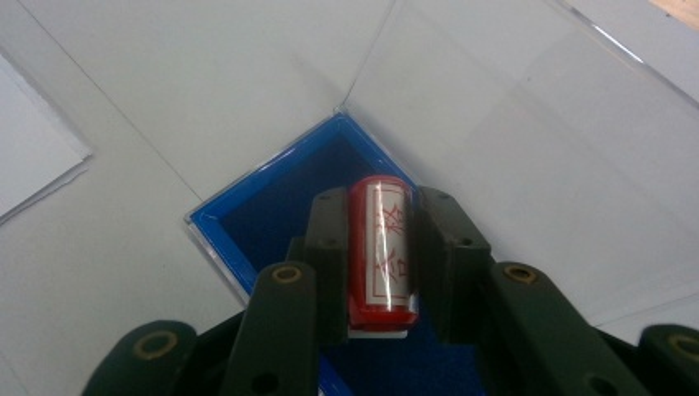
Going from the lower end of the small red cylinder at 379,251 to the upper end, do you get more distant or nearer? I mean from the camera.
more distant
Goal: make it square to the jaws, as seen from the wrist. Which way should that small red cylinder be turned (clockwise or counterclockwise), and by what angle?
turn it 3° counterclockwise
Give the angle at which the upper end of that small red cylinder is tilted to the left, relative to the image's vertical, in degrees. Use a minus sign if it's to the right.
0
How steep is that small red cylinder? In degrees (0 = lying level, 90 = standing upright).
4°
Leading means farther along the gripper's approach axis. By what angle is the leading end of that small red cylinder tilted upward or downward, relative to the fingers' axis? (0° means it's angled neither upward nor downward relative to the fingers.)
47° upward
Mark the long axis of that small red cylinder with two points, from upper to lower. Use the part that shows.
379,175 and 379,331
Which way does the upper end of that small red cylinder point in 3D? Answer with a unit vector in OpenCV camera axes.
(0.04, -0.91, 0.42)
